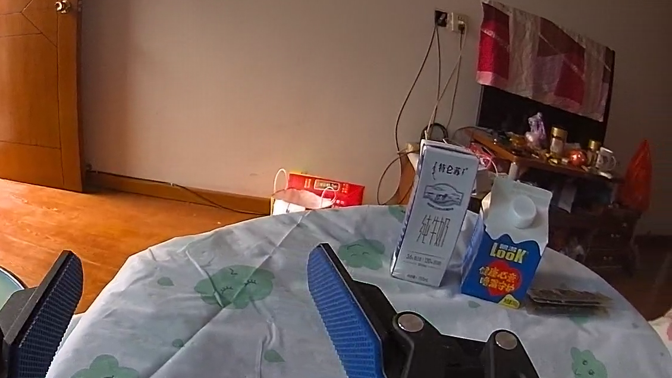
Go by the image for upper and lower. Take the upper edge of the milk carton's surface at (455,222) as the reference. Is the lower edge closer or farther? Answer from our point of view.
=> Farther
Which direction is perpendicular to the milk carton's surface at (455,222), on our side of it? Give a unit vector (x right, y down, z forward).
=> (-0.15, 0.32, -0.94)
